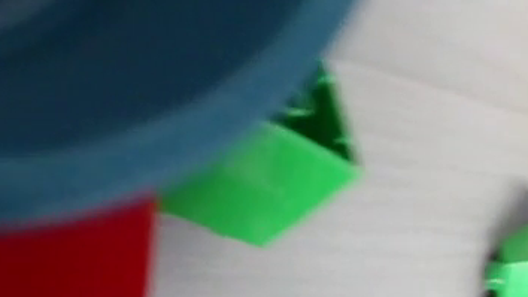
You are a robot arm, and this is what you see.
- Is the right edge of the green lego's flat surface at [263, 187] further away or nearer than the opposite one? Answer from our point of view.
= further away
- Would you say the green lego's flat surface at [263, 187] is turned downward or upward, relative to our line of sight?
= downward
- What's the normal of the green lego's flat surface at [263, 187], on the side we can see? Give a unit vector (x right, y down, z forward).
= (0.18, 0.72, -0.67)
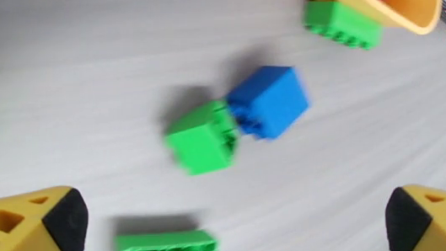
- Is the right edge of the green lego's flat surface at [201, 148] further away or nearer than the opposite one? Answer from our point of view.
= nearer
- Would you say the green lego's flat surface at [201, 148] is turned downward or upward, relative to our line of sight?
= downward
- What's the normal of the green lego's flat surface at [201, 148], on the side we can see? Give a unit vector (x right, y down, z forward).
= (-0.19, 0.51, -0.84)
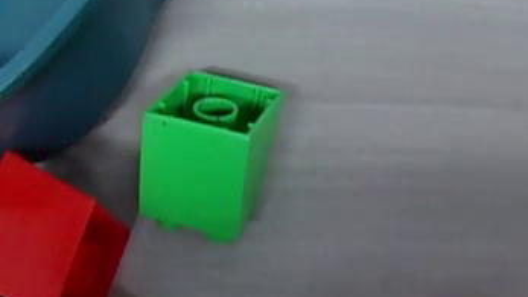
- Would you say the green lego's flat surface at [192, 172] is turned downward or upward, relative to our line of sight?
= downward
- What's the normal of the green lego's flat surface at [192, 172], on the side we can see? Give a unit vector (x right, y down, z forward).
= (-0.28, 0.44, -0.85)
